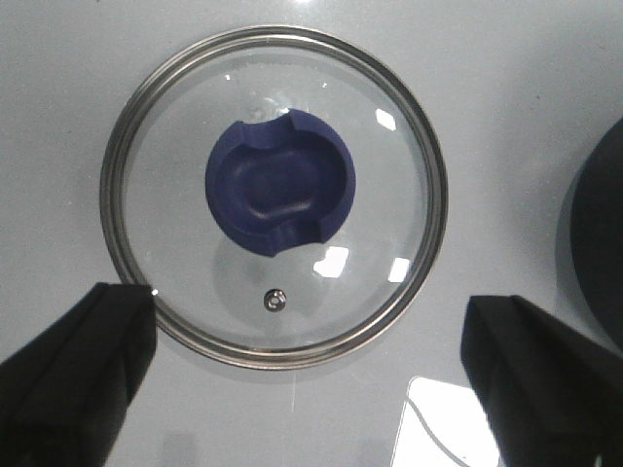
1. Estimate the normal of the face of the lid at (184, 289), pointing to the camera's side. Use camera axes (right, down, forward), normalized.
(0.06, -0.04, -1.00)
